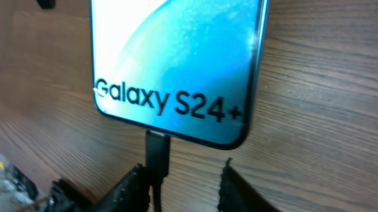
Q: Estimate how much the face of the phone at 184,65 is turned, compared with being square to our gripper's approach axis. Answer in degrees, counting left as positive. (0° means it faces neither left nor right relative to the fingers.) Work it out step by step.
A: Normal (right, down, forward): x=-0.43, y=0.18, z=-0.88
Fingers: x=0.00, y=-0.42, z=0.91
Result: 26
